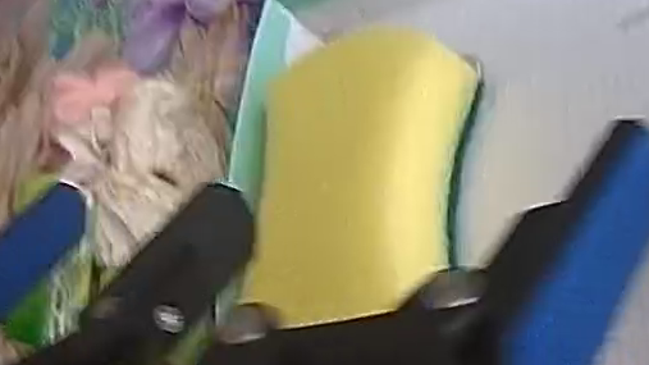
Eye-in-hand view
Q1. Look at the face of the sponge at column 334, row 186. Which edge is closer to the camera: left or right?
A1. The right edge.

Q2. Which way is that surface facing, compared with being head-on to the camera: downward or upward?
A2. Upward.

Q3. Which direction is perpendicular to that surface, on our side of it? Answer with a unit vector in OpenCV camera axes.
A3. x=-0.72, y=-0.35, z=-0.61

